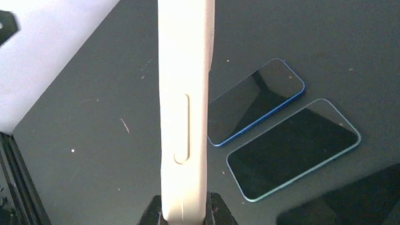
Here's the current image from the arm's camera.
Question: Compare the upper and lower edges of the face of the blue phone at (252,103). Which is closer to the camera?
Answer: lower

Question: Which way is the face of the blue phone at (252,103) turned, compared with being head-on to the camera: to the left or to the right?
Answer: left

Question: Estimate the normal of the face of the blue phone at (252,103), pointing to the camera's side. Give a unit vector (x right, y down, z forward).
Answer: (-0.44, -0.43, -0.78)

